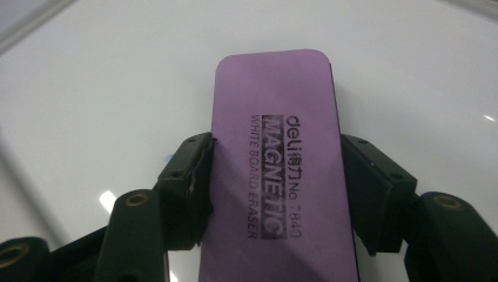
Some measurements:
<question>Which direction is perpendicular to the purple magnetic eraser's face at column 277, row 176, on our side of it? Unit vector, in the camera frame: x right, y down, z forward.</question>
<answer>(-0.12, -0.34, -0.93)</answer>
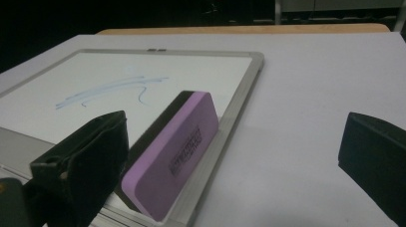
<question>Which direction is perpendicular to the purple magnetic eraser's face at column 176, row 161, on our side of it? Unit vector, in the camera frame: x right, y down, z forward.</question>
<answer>(0.84, 0.10, -0.53)</answer>
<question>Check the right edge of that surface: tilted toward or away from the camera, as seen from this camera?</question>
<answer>Away</answer>
